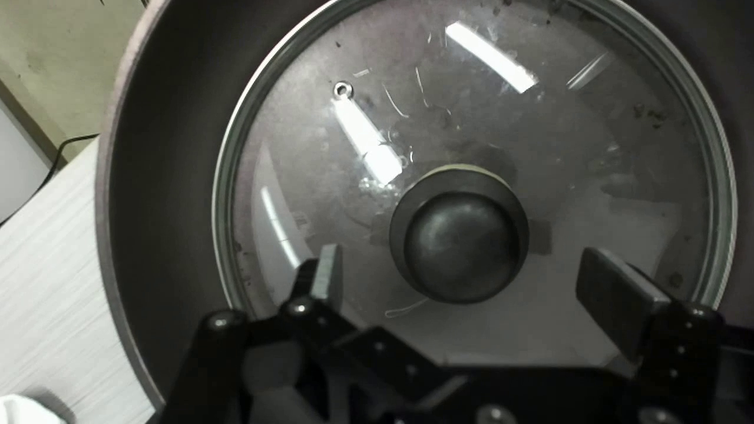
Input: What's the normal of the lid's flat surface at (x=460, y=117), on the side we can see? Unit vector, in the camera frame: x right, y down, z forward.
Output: x=-0.16, y=0.13, z=-0.98
